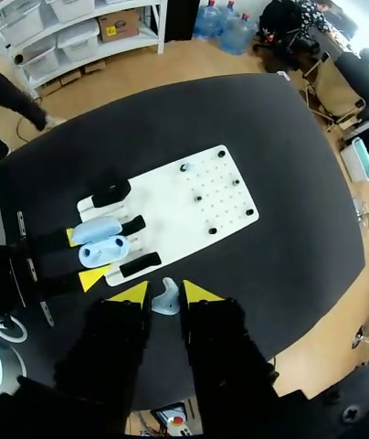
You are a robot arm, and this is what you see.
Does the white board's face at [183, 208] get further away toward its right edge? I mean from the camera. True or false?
true

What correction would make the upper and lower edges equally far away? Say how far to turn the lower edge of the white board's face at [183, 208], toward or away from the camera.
turn it away from the camera by 9 degrees

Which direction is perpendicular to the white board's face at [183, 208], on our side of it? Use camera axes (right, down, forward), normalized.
x=0.15, y=-0.11, z=-0.98

